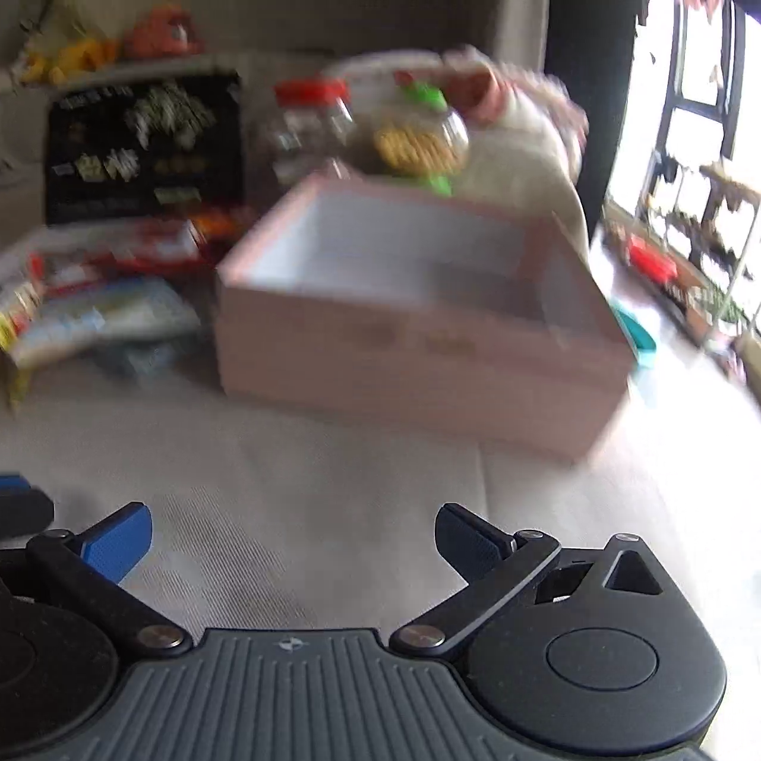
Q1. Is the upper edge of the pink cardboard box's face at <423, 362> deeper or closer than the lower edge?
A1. Closer.

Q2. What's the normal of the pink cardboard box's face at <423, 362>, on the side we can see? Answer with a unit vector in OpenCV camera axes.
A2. x=-0.12, y=0.61, z=-0.78

